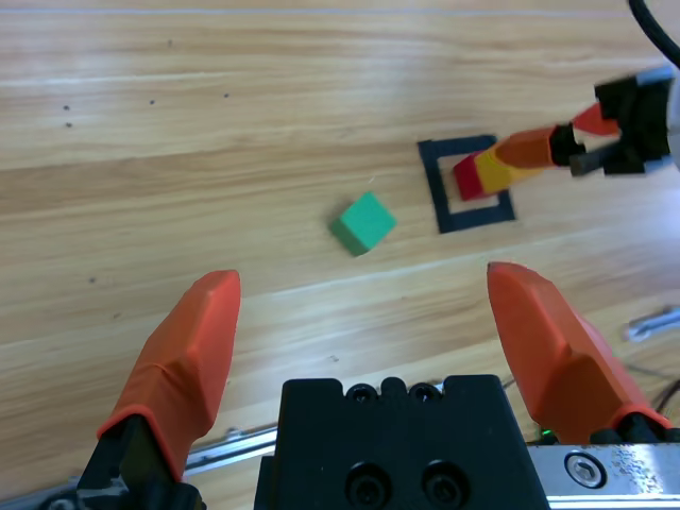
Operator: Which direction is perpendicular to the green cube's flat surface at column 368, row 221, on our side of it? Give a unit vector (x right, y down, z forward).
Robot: [0.25, -0.16, -0.95]
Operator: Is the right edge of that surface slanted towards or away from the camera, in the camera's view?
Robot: Away.
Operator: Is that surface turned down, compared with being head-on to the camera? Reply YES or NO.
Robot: NO
